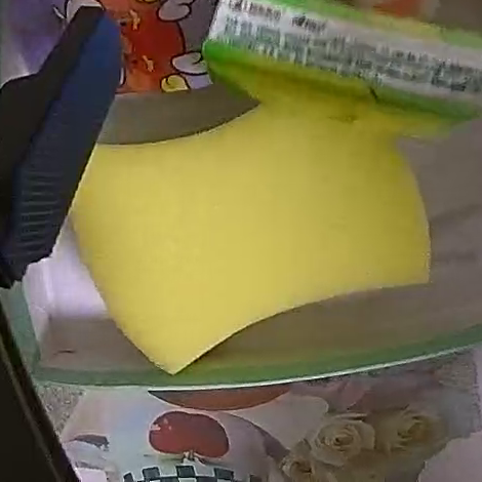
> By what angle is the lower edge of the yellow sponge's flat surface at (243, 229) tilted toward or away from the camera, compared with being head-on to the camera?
Away by 7 degrees
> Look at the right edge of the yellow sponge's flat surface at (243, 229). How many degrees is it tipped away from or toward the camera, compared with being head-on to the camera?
Toward by 3 degrees
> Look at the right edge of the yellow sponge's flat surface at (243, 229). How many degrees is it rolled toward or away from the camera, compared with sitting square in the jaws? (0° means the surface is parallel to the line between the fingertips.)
Away by 2 degrees
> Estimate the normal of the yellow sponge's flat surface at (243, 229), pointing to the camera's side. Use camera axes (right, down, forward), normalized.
[-0.05, 0.13, -0.99]
